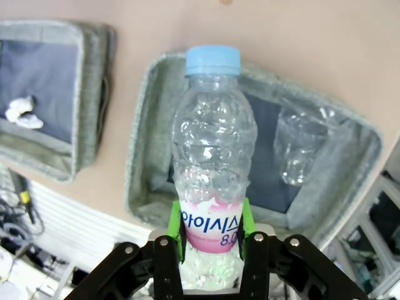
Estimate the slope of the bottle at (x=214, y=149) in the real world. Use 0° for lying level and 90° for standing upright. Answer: 14°.
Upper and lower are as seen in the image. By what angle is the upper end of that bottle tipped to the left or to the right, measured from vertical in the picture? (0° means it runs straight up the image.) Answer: To the right by 1°.
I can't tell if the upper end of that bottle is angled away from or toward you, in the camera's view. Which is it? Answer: Toward me.
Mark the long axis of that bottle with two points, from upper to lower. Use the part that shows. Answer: (x=215, y=45) and (x=212, y=252)
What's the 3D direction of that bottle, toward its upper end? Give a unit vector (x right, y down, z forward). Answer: x=0.00, y=-0.99, z=-0.13
